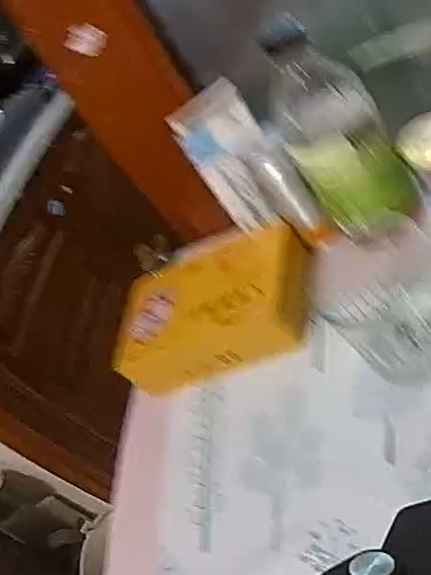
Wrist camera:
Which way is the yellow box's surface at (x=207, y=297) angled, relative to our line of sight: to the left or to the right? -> Left.
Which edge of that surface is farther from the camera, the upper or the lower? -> Upper.
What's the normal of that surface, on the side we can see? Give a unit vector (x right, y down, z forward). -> x=-0.60, y=-0.57, z=-0.57
